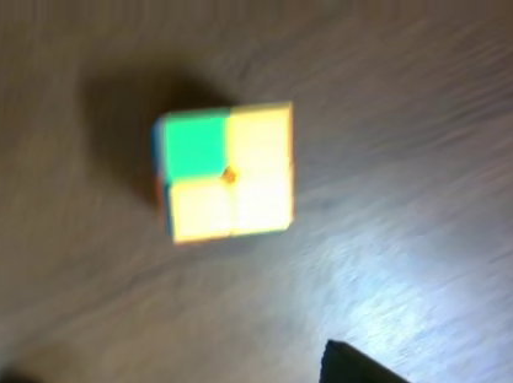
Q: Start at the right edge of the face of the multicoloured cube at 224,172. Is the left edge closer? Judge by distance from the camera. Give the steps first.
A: Normal (right, down, forward): (0.32, 0.17, -0.93)
Result: yep
